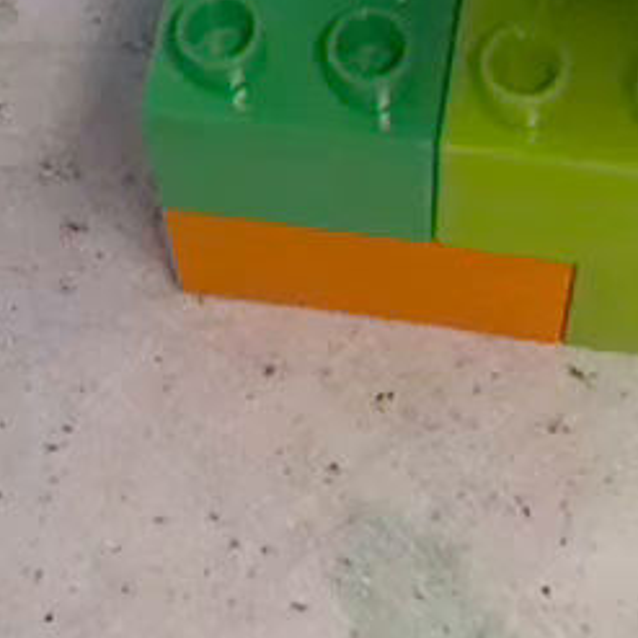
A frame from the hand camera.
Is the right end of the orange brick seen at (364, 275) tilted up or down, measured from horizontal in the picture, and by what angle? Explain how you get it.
Ends: right (569, 305); left (160, 246)
Result: down by 8°
